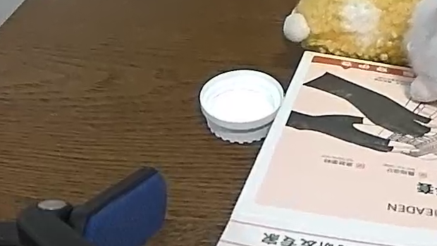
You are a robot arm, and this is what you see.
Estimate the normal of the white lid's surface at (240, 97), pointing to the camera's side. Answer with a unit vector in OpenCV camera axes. x=-0.08, y=-0.73, z=-0.68
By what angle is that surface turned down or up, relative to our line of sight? Up by 49°.
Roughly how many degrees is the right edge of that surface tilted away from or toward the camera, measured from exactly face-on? Toward by 5°.
